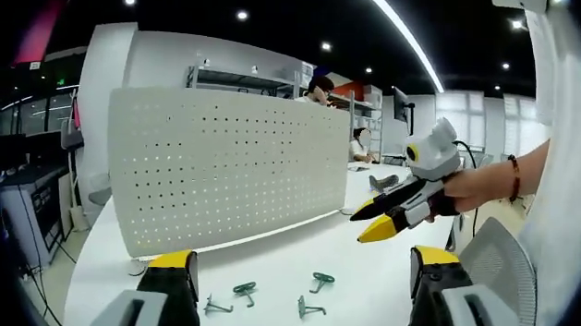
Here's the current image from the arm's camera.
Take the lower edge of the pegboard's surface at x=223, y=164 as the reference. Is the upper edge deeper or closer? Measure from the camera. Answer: closer
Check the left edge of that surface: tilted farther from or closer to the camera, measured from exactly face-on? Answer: closer to the camera
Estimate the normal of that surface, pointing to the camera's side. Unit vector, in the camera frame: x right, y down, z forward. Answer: x=0.61, y=0.14, z=-0.78
